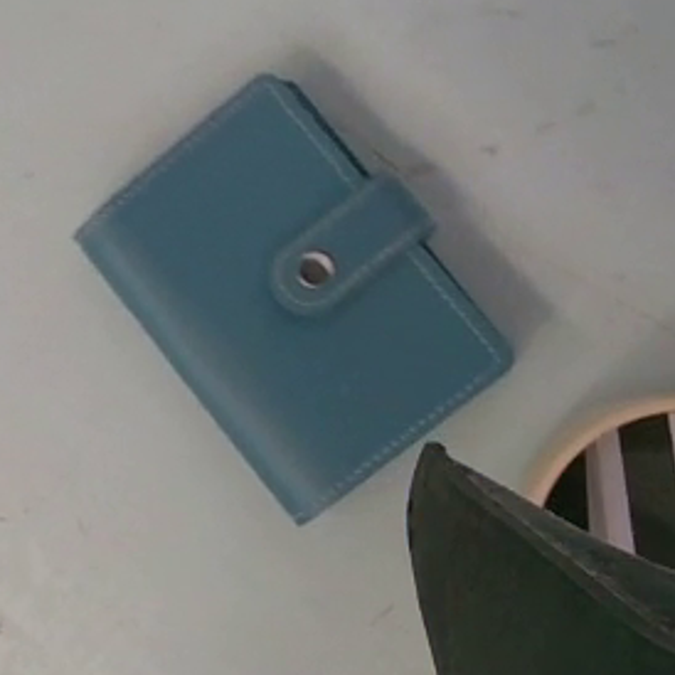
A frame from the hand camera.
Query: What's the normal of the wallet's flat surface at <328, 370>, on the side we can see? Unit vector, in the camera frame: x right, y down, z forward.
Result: x=-0.05, y=-0.02, z=-1.00
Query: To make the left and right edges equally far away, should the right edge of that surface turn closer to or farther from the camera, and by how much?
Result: Turn it 3 degrees farther from the camera.
